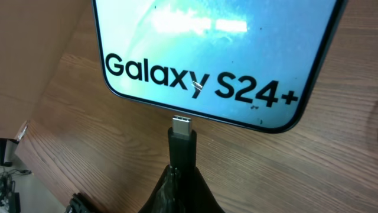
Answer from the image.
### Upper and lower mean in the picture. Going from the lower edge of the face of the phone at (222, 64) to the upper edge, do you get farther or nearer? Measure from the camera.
Nearer

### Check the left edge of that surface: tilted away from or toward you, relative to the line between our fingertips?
Away from me

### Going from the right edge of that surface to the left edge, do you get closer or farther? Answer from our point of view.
Farther

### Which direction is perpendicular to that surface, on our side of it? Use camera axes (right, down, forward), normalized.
x=-0.30, y=0.38, z=-0.87

